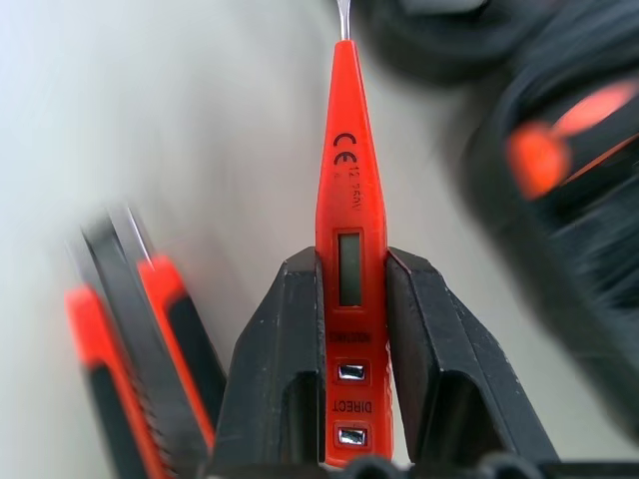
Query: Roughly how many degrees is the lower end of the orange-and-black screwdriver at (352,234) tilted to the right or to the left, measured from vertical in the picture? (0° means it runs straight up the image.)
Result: right by 2°
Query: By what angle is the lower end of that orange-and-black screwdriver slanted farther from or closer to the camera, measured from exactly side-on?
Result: closer by 7°
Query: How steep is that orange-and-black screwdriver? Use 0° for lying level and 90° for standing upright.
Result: 13°
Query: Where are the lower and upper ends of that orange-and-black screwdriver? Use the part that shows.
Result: (361,465) and (343,0)
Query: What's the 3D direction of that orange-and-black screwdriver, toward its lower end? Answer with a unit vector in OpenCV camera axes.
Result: (0.03, 1.00, -0.08)
